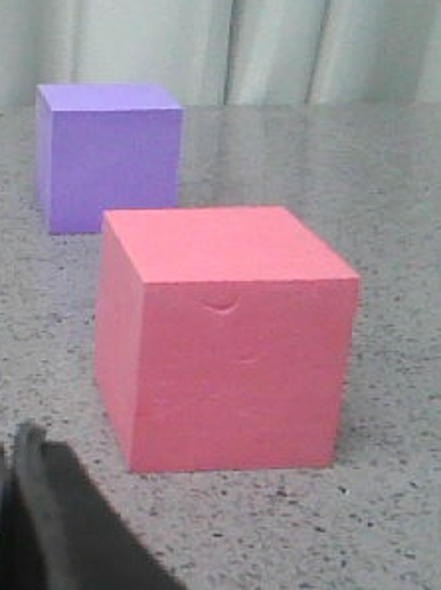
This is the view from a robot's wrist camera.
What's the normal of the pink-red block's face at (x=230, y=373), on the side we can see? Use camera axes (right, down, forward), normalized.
[0.25, 0.39, -0.89]

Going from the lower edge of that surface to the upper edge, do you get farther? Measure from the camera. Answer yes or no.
No.

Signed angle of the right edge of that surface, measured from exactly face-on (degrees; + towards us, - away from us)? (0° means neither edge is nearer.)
-16

